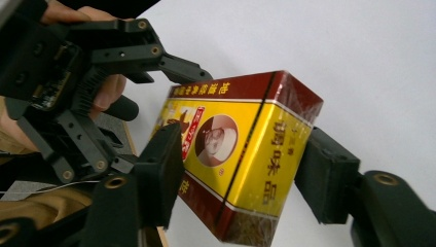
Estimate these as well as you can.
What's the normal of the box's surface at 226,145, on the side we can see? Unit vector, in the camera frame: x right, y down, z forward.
[-0.75, -0.35, -0.56]

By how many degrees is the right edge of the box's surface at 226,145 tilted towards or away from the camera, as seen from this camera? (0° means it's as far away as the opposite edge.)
towards by 49 deg

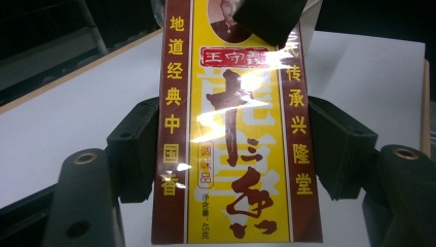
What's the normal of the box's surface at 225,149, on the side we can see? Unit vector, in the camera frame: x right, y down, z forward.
[0.06, -0.27, -0.96]

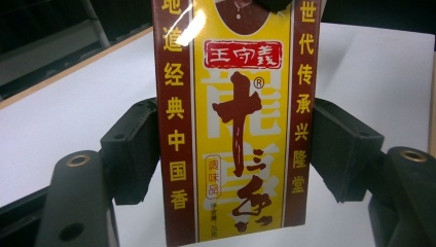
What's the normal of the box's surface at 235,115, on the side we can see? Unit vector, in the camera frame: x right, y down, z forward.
[0.16, 0.17, -0.97]

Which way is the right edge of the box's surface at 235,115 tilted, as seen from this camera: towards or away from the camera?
away

